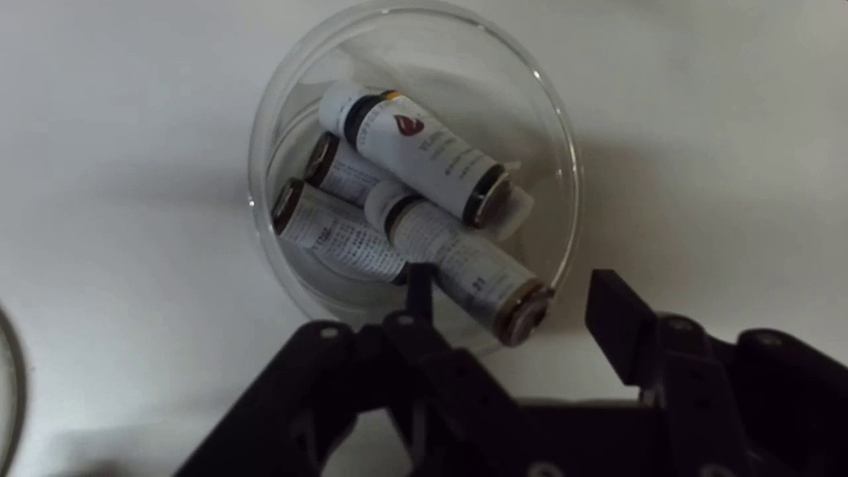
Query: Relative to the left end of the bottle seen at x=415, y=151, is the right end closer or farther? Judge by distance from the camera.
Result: closer
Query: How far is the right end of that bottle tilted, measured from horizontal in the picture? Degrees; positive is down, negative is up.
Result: 33
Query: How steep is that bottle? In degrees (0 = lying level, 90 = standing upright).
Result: 28 degrees
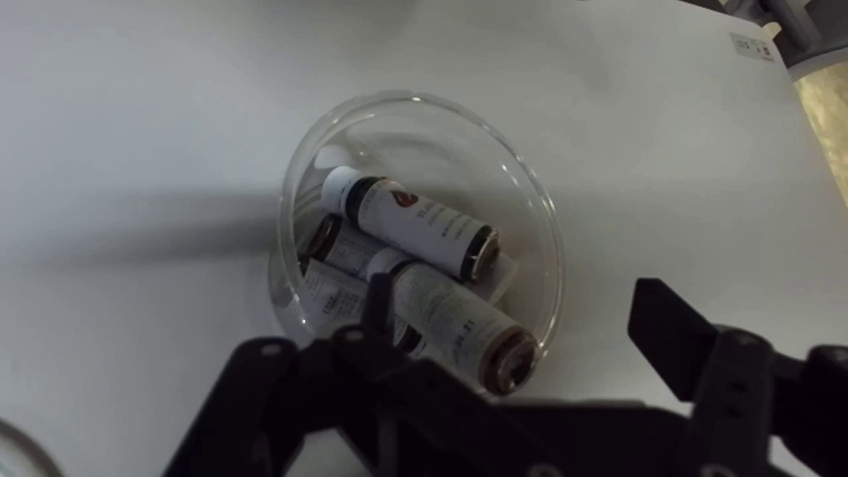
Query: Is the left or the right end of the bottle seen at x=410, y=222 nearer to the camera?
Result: the right end
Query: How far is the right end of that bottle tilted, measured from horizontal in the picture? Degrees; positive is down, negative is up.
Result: 26
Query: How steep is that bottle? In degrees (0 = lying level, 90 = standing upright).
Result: 31 degrees
